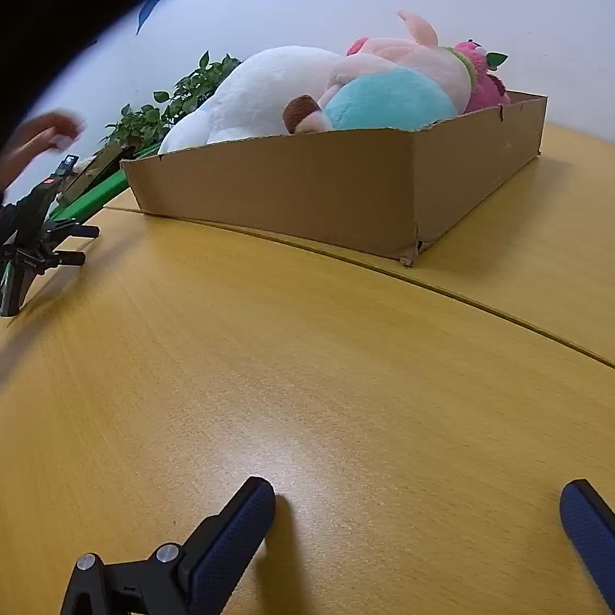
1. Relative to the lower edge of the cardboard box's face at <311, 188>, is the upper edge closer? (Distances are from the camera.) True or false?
True
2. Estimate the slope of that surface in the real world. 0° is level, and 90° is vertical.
89 deg
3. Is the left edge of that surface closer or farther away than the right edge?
Farther away
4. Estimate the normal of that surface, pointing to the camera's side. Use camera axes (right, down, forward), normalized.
[-0.63, 0.62, -0.47]
